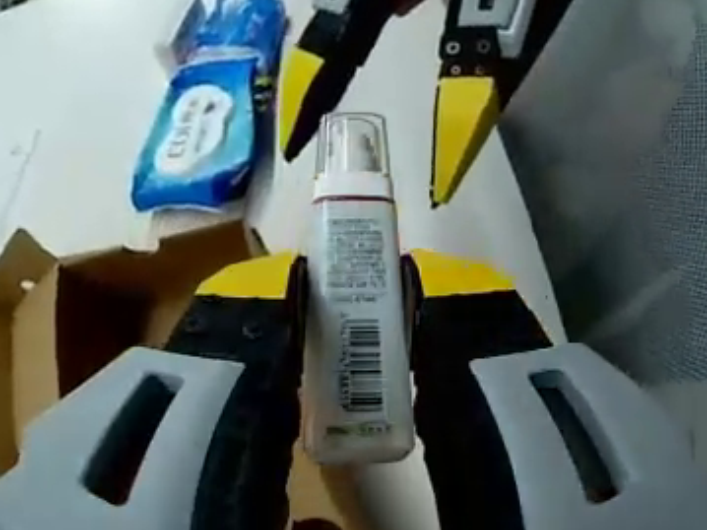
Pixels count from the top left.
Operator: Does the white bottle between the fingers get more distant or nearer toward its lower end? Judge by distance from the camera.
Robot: nearer
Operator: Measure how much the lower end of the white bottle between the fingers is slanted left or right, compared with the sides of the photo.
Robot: 2° right
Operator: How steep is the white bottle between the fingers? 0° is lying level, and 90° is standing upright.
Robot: 3°
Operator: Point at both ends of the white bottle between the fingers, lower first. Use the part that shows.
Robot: [362, 463] and [349, 114]
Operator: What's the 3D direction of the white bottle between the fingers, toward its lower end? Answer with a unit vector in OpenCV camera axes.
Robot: x=0.03, y=0.91, z=-0.42
